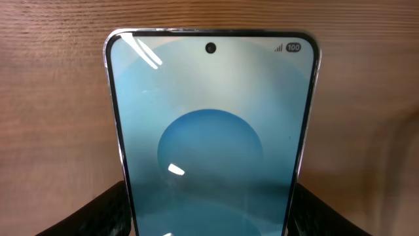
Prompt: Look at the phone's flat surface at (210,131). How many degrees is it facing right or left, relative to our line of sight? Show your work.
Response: Normal (right, down, forward): [-0.01, 0.33, -0.94]
Result: 0 degrees

